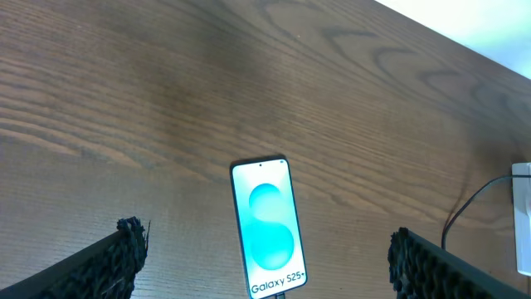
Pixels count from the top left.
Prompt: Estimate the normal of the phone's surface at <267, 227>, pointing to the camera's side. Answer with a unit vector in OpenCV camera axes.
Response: x=0.32, y=-0.14, z=-0.94

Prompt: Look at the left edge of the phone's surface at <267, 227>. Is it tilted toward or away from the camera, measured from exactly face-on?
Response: toward

